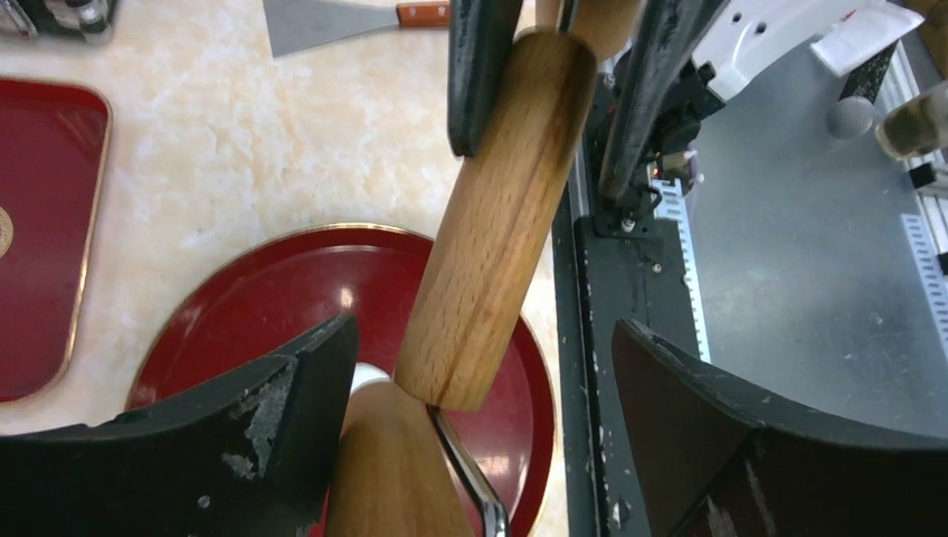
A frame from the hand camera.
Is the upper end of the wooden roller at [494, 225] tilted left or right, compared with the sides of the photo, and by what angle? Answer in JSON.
{"direction": "right", "degrees": 20}
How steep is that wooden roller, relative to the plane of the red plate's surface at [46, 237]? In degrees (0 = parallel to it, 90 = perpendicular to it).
25°.
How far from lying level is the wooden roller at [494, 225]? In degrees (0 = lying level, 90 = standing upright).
25°.
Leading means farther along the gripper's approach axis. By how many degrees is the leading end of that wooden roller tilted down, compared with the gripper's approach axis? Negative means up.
-42
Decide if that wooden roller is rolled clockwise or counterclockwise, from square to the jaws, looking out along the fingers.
Clockwise.
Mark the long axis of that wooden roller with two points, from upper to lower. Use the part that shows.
[563, 34] and [430, 403]
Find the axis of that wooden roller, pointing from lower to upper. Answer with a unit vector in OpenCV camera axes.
[0.34, -0.94, -0.04]
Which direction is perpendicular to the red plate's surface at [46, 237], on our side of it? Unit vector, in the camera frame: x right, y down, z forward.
[0.26, -0.31, -0.91]
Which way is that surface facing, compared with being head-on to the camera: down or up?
Up.
